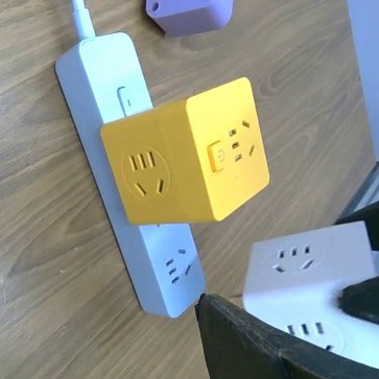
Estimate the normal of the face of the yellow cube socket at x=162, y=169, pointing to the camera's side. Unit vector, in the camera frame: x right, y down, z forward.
[-0.55, 0.34, -0.76]
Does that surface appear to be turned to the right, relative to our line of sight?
nope
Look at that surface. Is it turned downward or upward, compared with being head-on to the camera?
down
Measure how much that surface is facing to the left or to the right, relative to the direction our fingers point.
44° left
